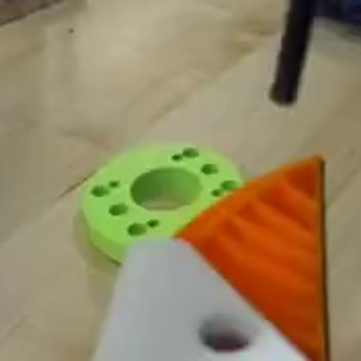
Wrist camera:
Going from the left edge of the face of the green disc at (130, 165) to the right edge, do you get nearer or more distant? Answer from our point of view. nearer
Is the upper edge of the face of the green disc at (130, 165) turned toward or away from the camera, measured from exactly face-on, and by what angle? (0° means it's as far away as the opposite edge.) 53° away from the camera
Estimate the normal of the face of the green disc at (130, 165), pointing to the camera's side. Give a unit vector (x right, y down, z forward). x=-0.08, y=-0.79, z=-0.61
